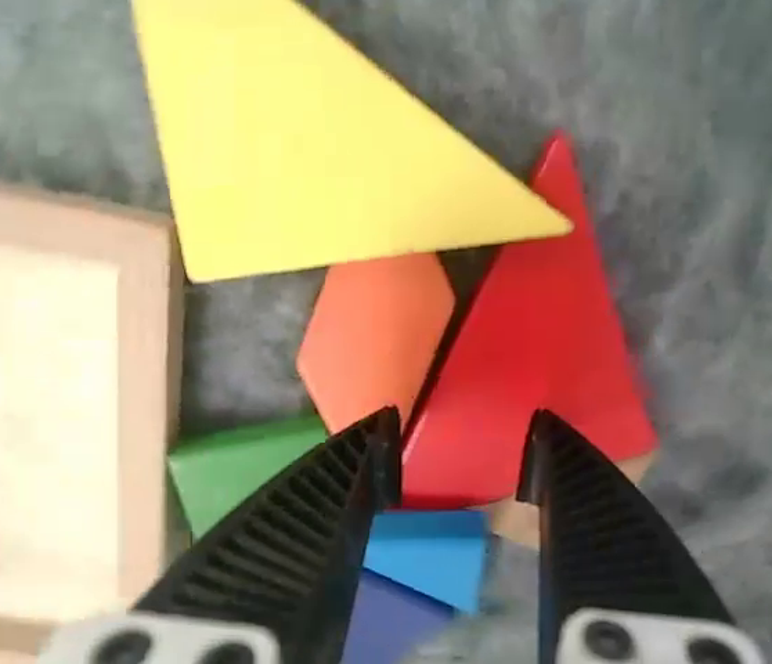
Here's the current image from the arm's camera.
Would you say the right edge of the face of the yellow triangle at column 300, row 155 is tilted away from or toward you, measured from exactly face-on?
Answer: toward me
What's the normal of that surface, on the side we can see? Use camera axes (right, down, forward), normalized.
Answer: x=-0.14, y=0.32, z=-0.94
